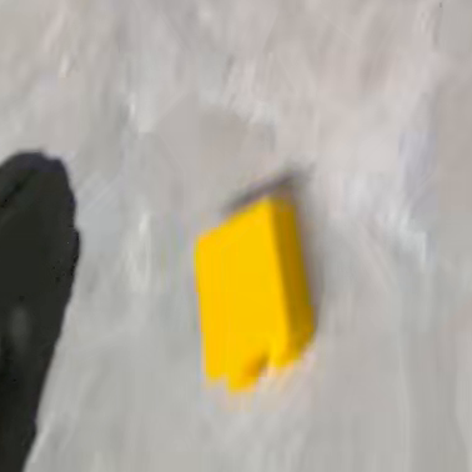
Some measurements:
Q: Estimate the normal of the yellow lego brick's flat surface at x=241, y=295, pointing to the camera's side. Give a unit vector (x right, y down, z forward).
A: (-0.59, -0.09, -0.80)
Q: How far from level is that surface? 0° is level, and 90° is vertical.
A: 2°
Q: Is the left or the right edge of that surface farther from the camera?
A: left
